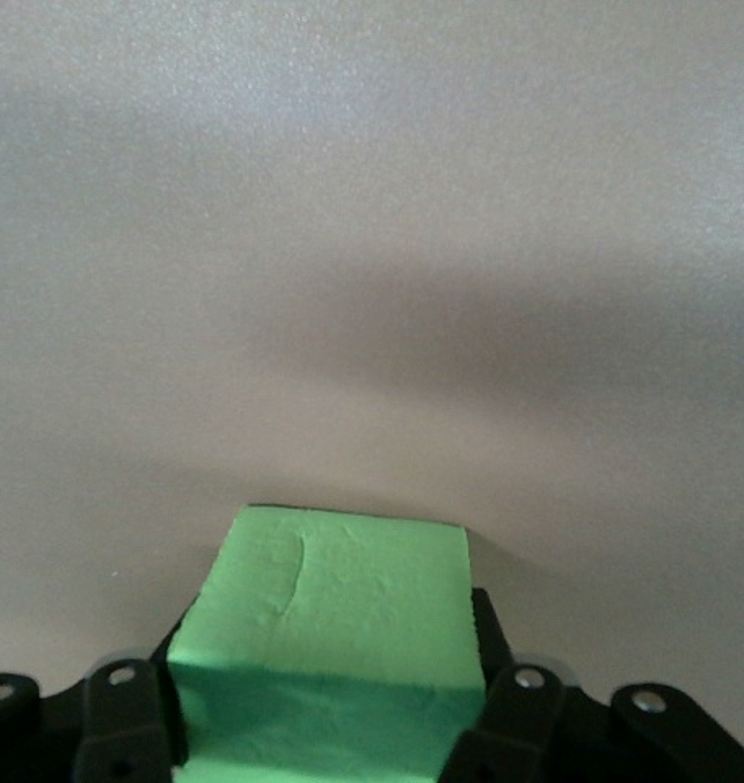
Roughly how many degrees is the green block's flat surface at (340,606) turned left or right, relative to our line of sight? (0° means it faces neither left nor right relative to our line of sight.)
right by 7 degrees

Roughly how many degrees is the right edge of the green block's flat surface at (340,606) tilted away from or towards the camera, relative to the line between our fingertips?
away by 7 degrees

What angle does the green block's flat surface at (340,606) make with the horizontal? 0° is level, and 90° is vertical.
89 degrees

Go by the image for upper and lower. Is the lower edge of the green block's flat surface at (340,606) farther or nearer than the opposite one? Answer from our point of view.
nearer

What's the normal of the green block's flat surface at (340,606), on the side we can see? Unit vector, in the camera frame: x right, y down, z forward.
x=0.10, y=-0.94, z=-0.33

